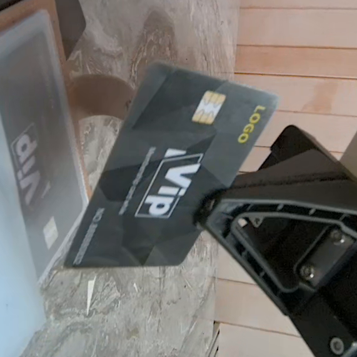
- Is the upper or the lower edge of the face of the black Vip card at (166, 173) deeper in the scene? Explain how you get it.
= Normal (right, down, forward): (0.36, 0.66, -0.66)
Result: Lower
